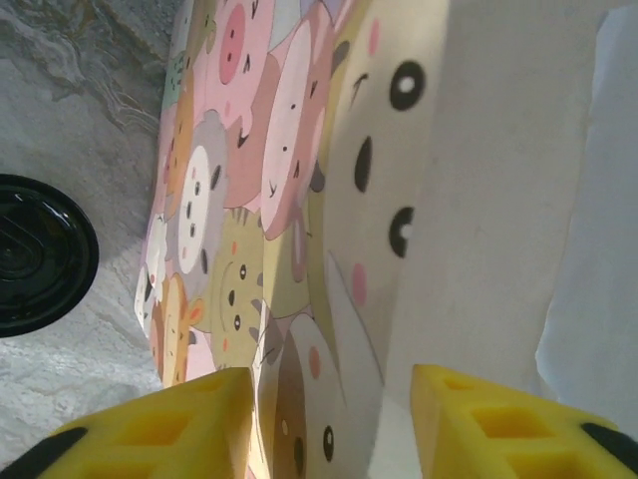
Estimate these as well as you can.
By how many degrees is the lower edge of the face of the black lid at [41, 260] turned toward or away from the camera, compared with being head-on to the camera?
12° away from the camera
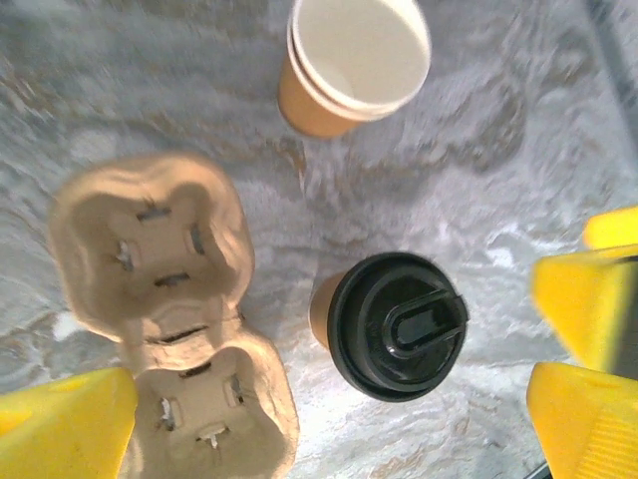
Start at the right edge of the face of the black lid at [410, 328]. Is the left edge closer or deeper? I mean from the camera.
closer
